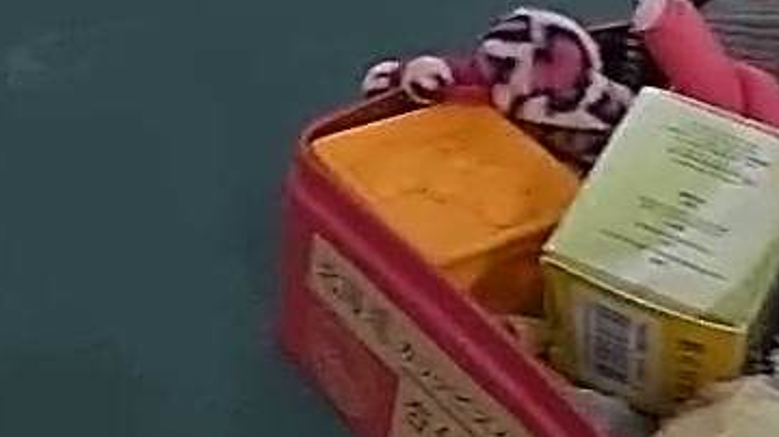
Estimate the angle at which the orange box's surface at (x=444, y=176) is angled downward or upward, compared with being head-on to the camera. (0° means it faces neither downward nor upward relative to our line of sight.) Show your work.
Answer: Normal (right, down, forward): (0.14, -0.77, -0.63)
Result: 53° up.
